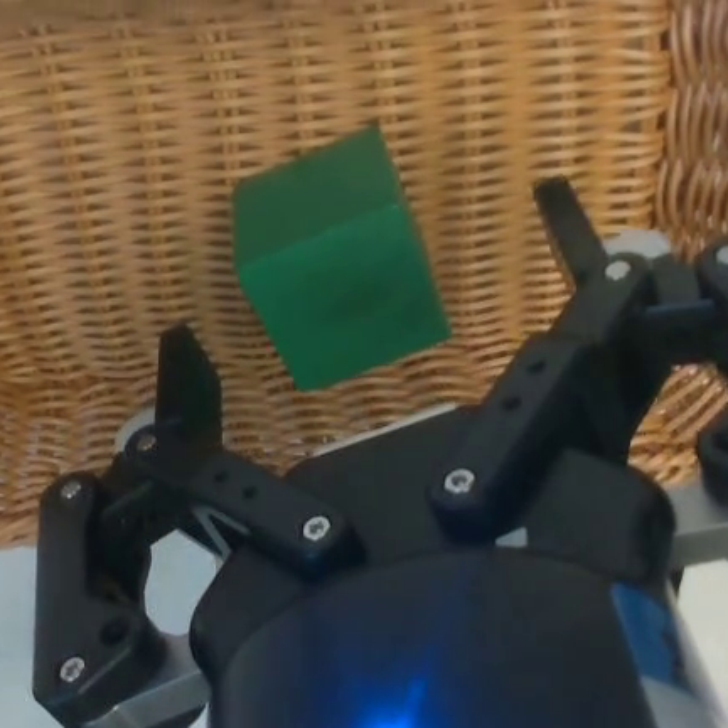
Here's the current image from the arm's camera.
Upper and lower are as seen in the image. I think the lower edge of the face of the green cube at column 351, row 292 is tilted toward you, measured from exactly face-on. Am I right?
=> No
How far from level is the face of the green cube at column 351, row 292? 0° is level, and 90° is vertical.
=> 1°
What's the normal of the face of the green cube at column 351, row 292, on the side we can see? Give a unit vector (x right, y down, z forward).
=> (0.09, 0.62, -0.78)
